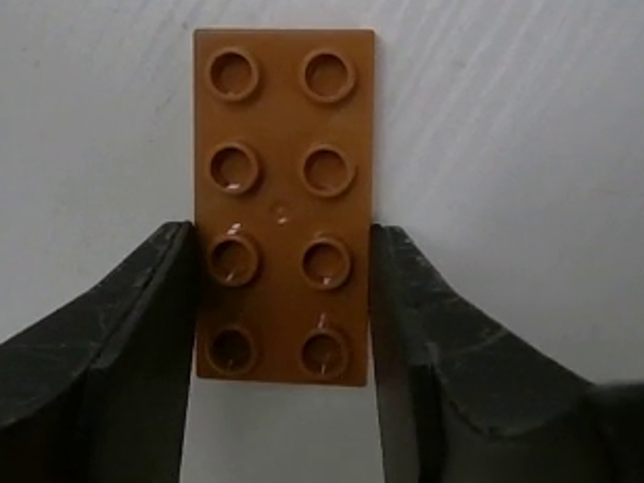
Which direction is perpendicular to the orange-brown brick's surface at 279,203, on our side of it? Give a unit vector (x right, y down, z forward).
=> [-0.08, 0.14, -0.99]
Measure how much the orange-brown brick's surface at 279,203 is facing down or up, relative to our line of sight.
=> down by 6 deg
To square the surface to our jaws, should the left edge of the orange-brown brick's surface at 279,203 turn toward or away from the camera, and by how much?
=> turn it toward the camera by 5 deg
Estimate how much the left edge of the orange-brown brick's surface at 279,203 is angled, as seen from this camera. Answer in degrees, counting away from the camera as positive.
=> 8
